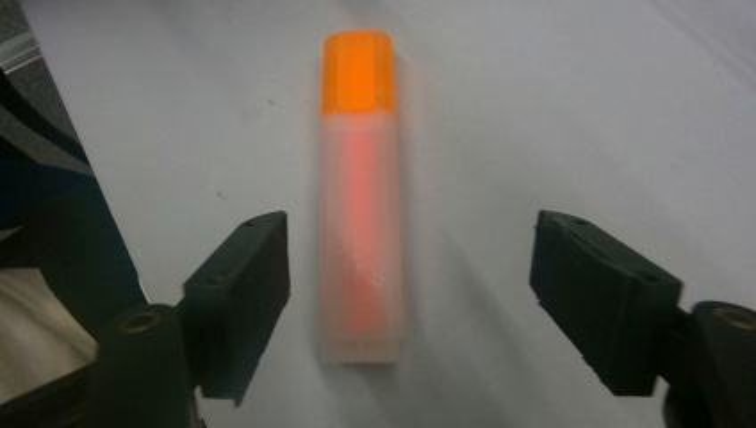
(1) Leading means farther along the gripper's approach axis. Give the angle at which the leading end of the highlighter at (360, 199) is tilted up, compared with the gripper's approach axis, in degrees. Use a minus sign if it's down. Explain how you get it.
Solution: Ends: upper (359, 31); lower (361, 362)
Axis, lower to upper (right, down, forward): [-0.02, -0.96, 0.26]
Fingers: [-0.01, -0.31, 0.95]
Result: 57
